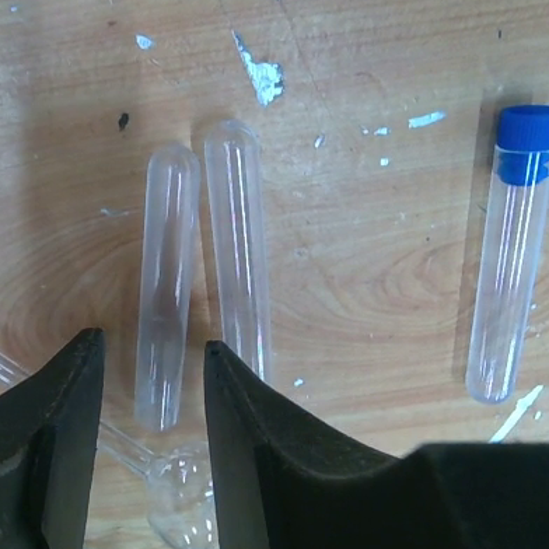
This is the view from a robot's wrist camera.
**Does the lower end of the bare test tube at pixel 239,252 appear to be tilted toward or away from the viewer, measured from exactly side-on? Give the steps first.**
Ends: lower 249,382; upper 229,120
Axis, upper to lower (right, down, forward): x=0.05, y=0.91, z=0.42
Result: Away.

